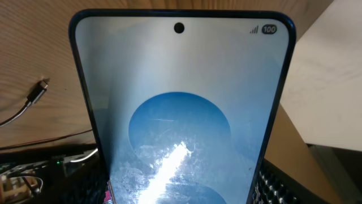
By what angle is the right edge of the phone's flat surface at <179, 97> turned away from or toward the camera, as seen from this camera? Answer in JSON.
{"direction": "toward", "degrees": 4}
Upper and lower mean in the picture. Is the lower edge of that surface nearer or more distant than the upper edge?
More distant.
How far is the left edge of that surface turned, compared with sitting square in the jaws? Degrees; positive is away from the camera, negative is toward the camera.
2
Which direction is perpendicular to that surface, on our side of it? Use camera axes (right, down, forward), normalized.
[-0.05, 0.40, -0.91]
